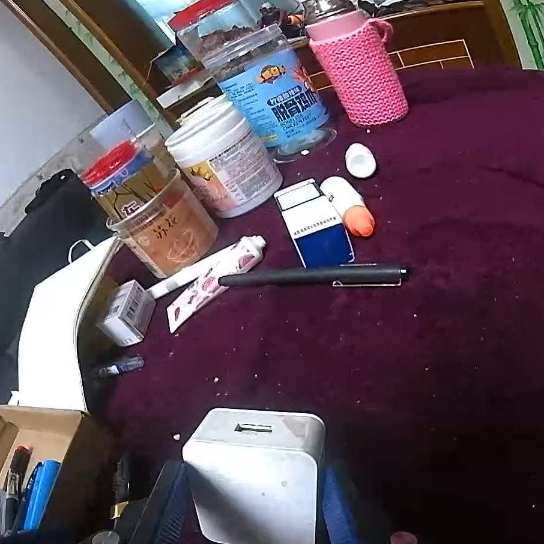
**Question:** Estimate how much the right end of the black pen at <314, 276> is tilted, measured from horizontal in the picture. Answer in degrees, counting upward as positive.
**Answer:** 1

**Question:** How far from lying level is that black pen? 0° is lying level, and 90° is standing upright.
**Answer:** 1°

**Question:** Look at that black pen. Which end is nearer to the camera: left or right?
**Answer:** right

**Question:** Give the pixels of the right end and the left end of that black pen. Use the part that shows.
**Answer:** <410, 276> and <218, 281>

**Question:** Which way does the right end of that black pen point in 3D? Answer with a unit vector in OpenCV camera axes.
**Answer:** [0.82, -0.05, -0.57]

